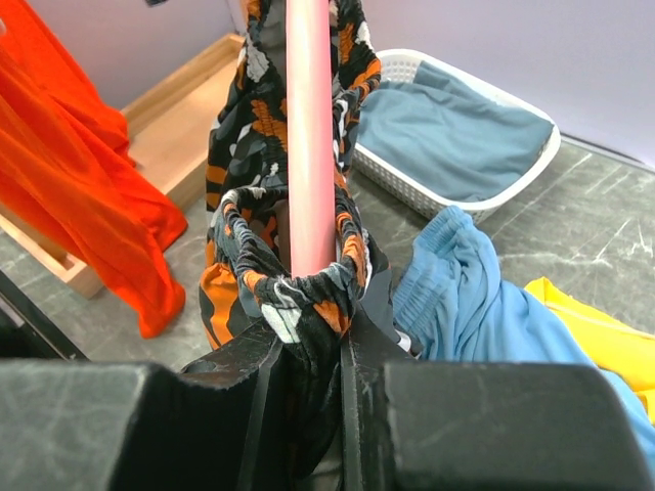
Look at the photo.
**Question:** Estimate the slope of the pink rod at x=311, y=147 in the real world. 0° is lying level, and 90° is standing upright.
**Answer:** 27°

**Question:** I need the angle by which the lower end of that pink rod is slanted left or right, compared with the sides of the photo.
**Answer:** right by 2°

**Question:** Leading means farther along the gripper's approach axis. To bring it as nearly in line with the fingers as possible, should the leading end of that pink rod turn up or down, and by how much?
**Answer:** turn it down by 34°

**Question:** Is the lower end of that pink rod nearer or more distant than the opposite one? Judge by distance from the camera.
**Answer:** nearer

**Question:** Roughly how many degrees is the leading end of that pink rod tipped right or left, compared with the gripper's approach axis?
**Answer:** left by 2°

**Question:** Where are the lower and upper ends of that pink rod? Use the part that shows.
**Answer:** x=315, y=275 and x=307, y=0

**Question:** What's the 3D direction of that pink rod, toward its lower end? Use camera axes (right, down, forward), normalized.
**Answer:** x=0.03, y=1.00, z=-0.09

